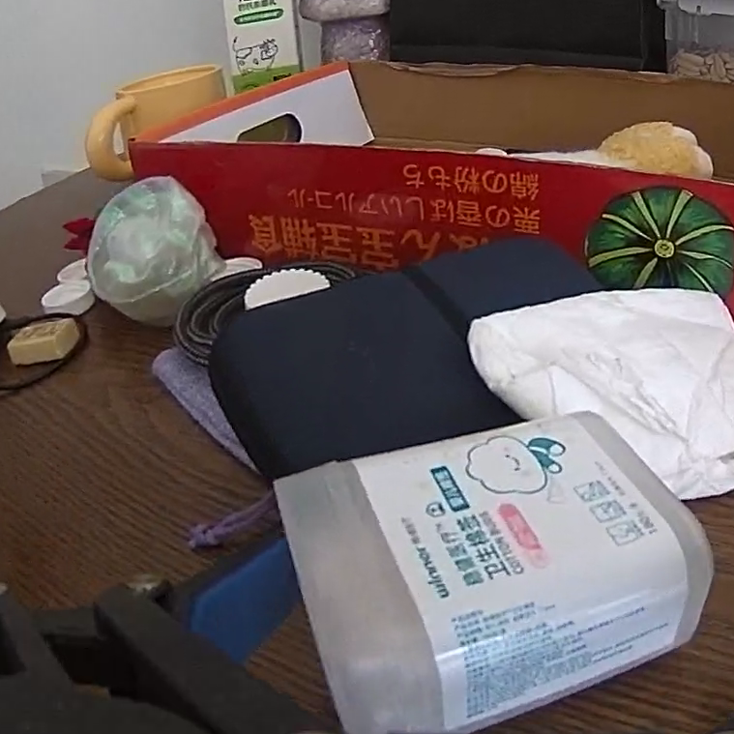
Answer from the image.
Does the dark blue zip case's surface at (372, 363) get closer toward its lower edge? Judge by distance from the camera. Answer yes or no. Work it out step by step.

Normal (right, down, forward): x=0.08, y=-0.63, z=-0.77
Result: yes

